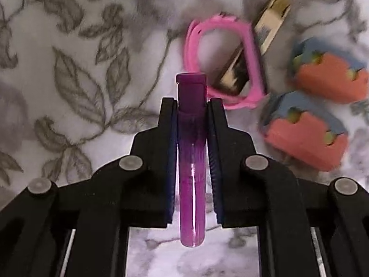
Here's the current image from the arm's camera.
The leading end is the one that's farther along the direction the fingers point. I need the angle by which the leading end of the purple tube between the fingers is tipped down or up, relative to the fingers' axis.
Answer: up by 71 deg
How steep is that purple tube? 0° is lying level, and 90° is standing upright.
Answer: 12 deg
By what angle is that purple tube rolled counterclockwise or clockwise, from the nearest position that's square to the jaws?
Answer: counterclockwise by 1 deg
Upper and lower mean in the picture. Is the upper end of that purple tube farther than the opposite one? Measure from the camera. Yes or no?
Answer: no
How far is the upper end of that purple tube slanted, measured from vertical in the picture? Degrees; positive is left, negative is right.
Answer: 0
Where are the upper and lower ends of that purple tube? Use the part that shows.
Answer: (192, 72) and (192, 246)
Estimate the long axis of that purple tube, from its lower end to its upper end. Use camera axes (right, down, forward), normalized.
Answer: x=0.00, y=-0.95, z=-0.30
